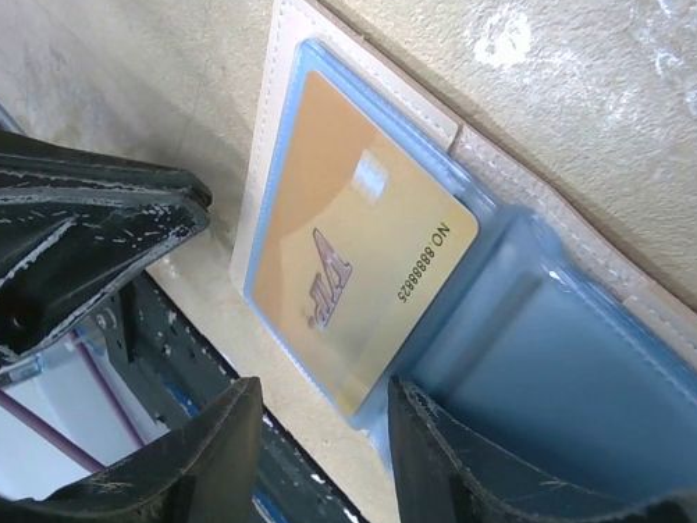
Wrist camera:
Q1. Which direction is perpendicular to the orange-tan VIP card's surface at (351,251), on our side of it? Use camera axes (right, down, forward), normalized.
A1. [-0.73, 0.30, -0.61]

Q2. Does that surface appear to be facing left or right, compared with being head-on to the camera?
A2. left

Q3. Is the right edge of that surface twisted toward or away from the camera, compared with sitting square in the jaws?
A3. toward the camera

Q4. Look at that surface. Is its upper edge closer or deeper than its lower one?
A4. closer

